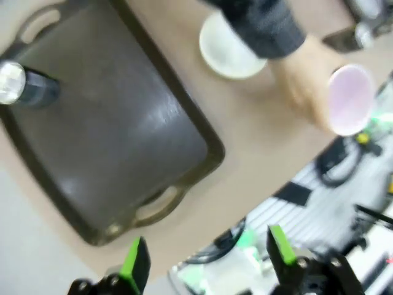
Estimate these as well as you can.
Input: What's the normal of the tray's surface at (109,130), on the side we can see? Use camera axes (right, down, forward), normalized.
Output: (0.20, 0.12, -0.97)
